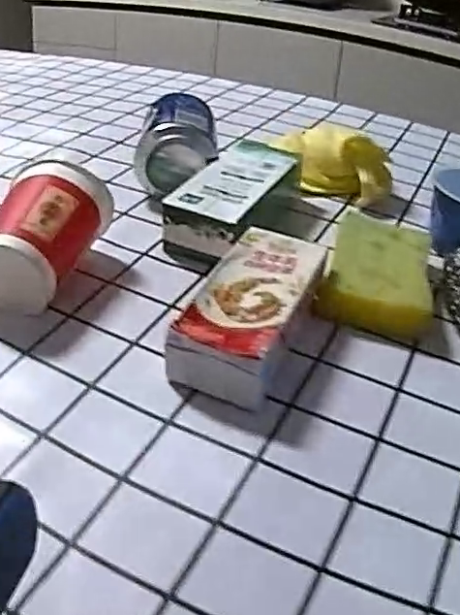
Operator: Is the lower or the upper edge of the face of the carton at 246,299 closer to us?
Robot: lower
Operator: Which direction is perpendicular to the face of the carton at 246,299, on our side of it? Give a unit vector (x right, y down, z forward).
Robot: (-0.03, -0.81, -0.58)
